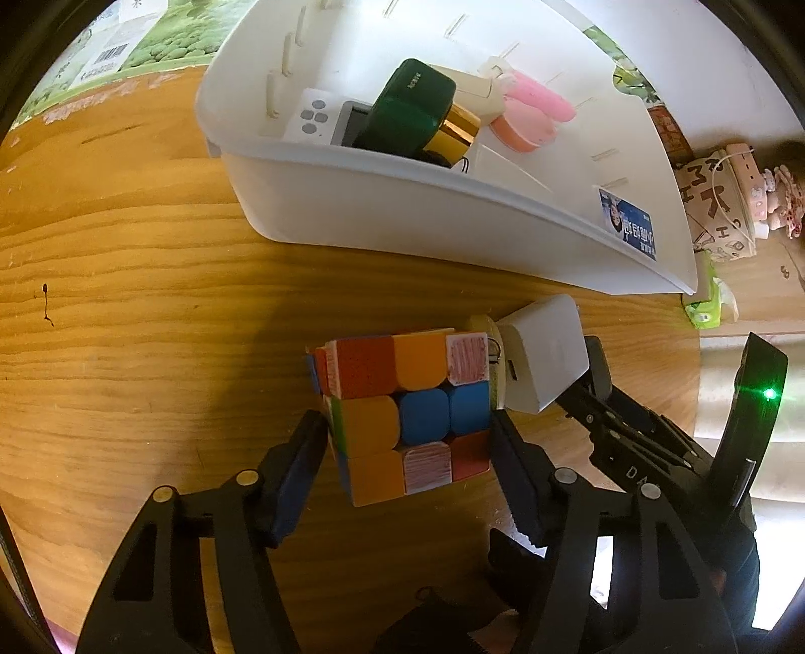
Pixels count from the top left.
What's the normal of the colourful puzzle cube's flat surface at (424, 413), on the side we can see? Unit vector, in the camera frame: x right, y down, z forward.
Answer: (0.38, -0.05, -0.92)
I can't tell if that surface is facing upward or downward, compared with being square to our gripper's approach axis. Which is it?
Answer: Up
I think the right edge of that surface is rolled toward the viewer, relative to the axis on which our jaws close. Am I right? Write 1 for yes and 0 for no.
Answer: 0
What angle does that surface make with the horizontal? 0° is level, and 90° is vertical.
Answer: 0°
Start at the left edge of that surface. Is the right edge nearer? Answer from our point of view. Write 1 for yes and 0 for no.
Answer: 0
